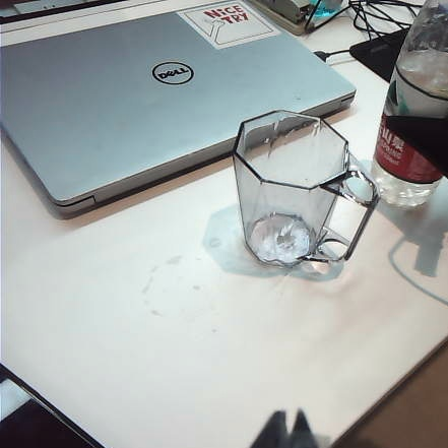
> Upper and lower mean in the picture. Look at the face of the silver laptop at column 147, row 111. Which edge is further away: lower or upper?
upper
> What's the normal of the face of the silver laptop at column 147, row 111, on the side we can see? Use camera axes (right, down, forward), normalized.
[-0.01, -0.65, -0.76]
